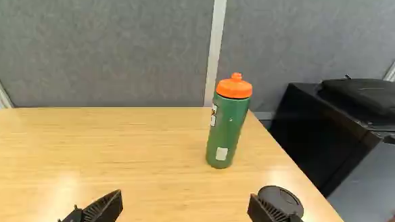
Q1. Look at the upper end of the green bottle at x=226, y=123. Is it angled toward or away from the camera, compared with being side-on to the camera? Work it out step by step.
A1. Ends: upper x=237, y=72; lower x=217, y=168
Axis, lower to upper (right, down, forward): [0.07, -0.92, -0.38]
Result: toward

